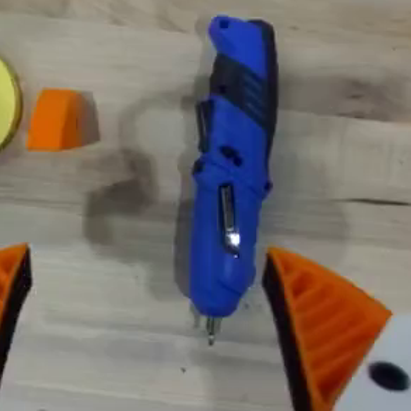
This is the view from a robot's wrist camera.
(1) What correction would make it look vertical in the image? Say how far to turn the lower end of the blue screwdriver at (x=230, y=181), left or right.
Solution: turn it 8 degrees right
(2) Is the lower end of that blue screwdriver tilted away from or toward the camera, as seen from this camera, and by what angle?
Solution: 2 degrees away
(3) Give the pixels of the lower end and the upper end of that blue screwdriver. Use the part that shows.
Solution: (x=210, y=335) and (x=252, y=17)
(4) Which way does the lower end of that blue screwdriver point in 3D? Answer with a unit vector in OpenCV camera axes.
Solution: (-0.12, 0.99, 0.08)
